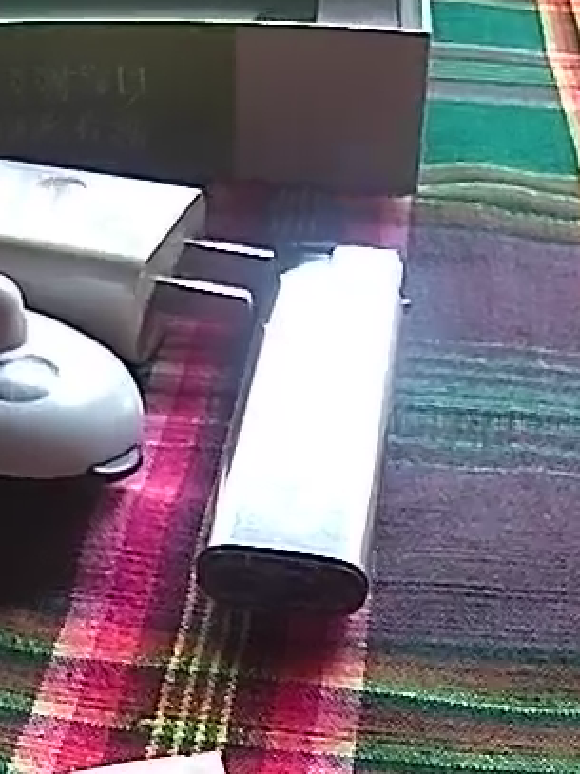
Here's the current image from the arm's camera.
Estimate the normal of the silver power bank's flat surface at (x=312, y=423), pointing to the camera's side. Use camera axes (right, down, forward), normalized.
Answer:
x=0.03, y=-0.78, z=-0.62
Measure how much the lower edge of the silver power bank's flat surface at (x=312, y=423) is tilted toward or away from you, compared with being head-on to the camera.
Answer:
Toward by 50 degrees.
